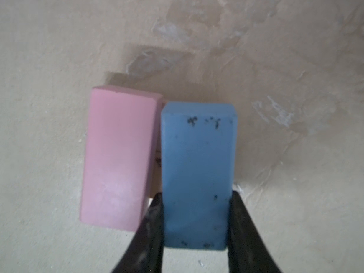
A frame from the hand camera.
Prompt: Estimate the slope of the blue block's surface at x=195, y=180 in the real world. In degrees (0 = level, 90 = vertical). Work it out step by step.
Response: Normal (right, down, forward): (-0.08, 0.40, -0.91)
Up: (-0.09, 0.31, -0.95)
Result: 6 degrees

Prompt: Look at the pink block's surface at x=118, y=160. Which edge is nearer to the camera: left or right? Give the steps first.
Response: Normal (right, down, forward): (-0.10, 0.30, -0.95)
Result: Right

